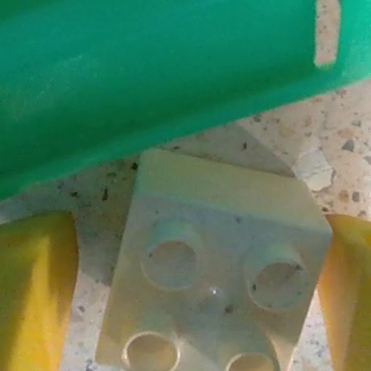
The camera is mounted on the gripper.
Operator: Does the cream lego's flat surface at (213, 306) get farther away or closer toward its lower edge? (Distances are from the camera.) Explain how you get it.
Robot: Normal (right, down, forward): [-0.01, 0.35, -0.94]
Result: farther away
